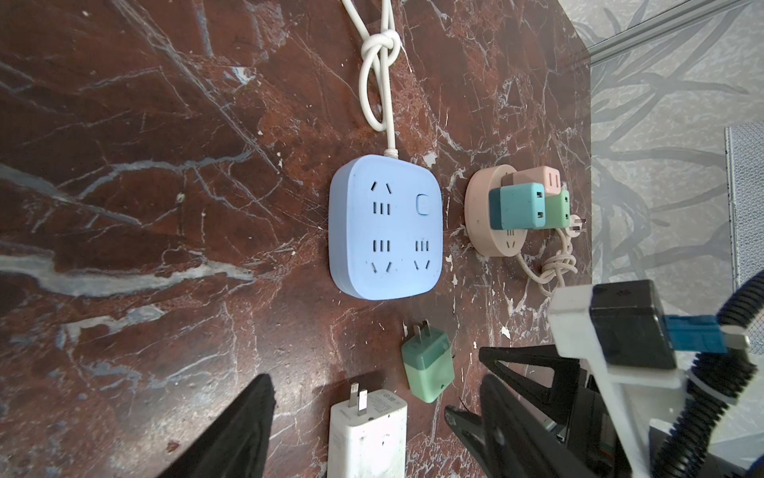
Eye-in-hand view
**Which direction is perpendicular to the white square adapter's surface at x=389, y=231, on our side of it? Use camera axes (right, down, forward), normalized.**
[0.62, -0.02, -0.78]

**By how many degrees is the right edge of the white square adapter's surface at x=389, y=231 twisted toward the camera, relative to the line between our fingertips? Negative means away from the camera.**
-37

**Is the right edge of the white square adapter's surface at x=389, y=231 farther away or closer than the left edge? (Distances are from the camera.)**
farther away

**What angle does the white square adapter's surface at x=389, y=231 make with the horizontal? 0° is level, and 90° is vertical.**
0°

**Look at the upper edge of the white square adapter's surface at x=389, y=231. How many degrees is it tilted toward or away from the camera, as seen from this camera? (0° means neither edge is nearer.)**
away from the camera by 3°

